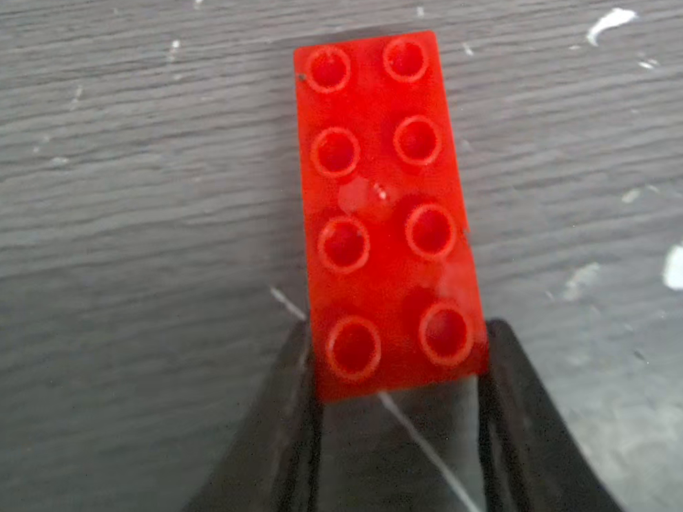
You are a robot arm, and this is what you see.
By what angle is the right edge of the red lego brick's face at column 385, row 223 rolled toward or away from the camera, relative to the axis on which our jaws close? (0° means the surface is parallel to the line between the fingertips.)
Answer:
0°
